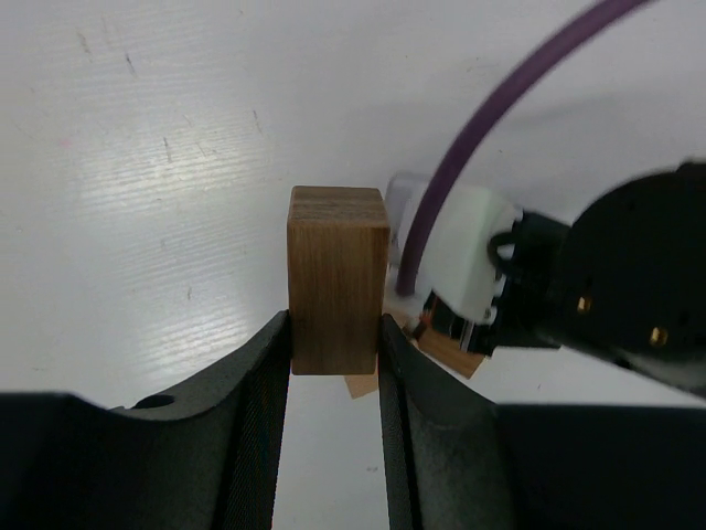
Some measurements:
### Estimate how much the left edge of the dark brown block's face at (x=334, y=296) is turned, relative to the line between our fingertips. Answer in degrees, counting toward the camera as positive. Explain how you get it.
Normal (right, down, forward): (0.02, 0.47, -0.88)
Line between the fingertips: (1.00, 0.01, 0.00)
Result: 1

